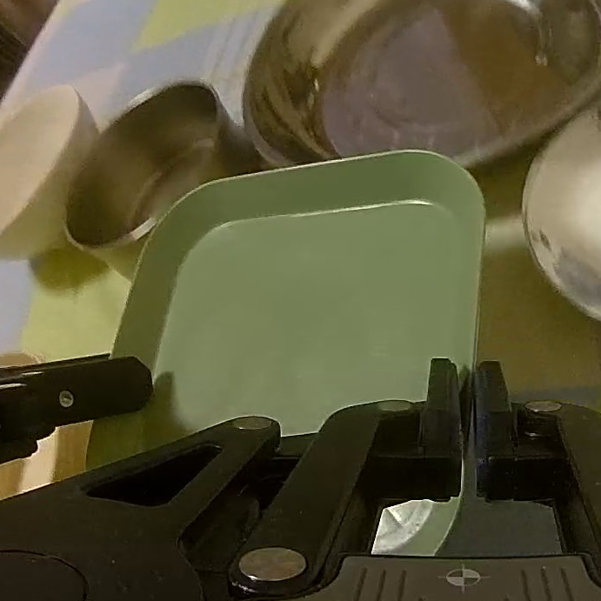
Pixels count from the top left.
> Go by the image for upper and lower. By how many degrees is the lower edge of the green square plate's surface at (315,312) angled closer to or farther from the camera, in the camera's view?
Closer to the camera by 24°.
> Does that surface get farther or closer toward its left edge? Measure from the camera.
Farther.
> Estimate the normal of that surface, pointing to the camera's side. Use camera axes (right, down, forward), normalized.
x=-0.50, y=-0.38, z=-0.78
